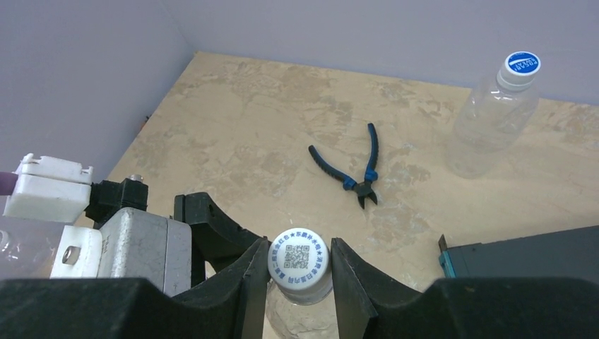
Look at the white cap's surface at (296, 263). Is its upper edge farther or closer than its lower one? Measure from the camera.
Farther
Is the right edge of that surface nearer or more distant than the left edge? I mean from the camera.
Nearer
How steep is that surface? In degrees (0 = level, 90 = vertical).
3 degrees
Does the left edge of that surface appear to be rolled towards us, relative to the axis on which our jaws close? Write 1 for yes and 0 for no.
0
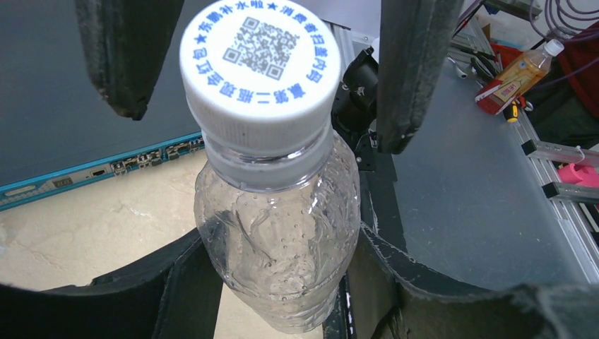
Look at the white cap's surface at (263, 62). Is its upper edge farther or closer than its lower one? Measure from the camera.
Farther
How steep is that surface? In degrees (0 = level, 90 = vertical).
15 degrees
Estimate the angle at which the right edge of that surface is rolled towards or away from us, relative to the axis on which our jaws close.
Away by 6 degrees
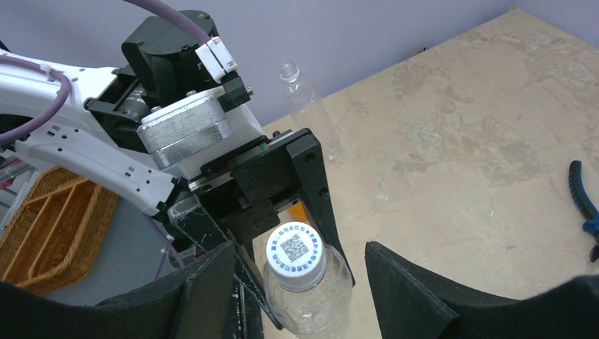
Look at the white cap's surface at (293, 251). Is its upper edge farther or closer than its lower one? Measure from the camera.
Farther
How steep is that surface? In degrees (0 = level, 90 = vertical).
21 degrees
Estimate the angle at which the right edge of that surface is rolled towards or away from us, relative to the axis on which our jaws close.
Towards by 4 degrees
